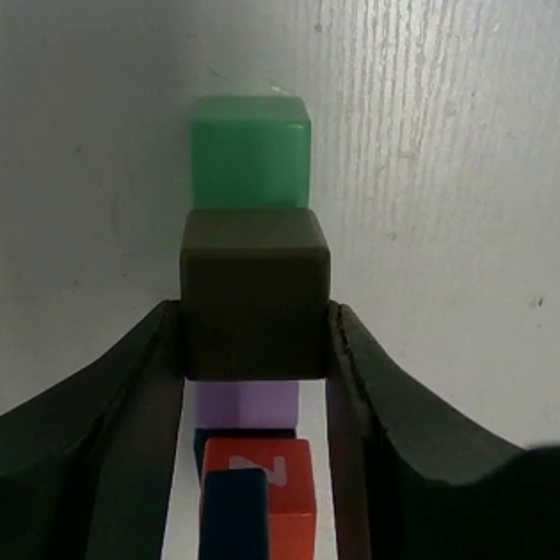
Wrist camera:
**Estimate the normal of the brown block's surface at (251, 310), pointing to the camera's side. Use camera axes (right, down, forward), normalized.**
x=0.05, y=0.38, z=-0.92

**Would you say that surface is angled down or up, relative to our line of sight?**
down

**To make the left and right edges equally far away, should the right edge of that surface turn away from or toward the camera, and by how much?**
turn it 1° toward the camera

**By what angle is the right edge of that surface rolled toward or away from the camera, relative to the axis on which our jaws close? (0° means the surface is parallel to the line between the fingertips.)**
3° away

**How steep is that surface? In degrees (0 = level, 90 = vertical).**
3°

